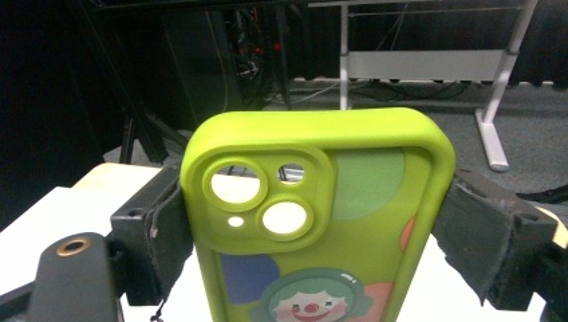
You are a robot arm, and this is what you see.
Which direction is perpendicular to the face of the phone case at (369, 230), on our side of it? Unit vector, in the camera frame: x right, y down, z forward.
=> x=0.07, y=0.46, z=-0.89
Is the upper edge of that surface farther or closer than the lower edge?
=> closer
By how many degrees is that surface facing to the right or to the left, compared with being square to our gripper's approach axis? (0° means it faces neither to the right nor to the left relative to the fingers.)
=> right by 4 deg
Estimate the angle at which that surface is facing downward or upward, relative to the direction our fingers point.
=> down by 9 deg
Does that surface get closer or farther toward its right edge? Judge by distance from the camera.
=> farther
